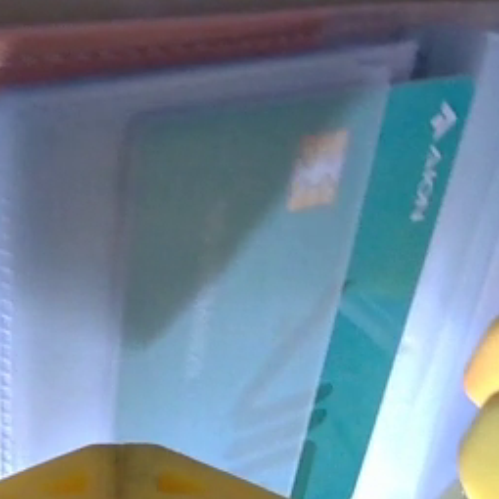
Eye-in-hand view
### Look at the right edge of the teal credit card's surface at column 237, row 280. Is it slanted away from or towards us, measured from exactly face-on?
away

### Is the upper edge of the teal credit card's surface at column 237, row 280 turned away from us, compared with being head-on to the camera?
no

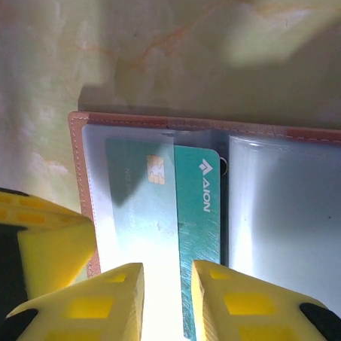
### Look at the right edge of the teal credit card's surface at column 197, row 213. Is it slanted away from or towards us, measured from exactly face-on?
towards

